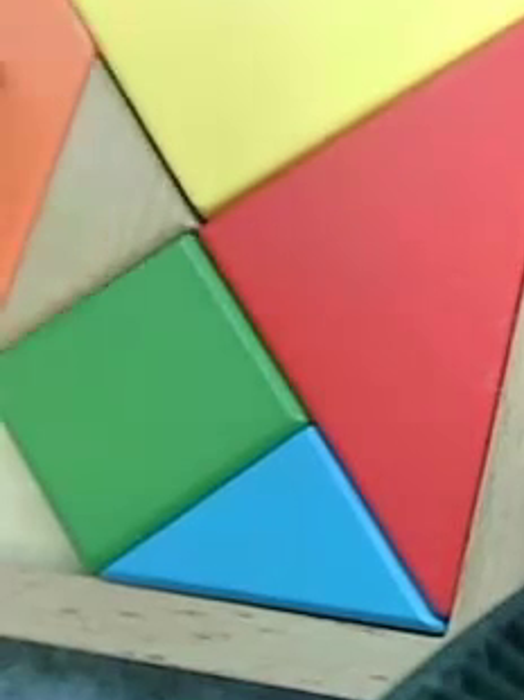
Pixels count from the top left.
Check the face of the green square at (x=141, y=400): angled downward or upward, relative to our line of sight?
up

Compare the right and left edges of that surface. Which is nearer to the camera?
right

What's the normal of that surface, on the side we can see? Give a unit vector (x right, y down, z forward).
[-0.44, -0.24, -0.86]

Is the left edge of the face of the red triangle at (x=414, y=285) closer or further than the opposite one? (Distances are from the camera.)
further

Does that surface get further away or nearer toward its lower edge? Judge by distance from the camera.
nearer

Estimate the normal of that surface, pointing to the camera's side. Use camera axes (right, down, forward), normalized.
[-0.42, -0.24, -0.87]

